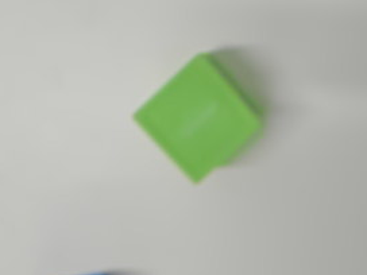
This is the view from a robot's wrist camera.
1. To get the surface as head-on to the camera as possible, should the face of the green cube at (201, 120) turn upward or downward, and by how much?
Turn it 4° up
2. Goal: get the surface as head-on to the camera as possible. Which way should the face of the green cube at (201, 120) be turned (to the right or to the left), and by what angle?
Turn it 7° right
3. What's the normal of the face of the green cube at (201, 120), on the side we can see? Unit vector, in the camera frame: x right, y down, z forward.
[-0.16, 0.10, -0.98]
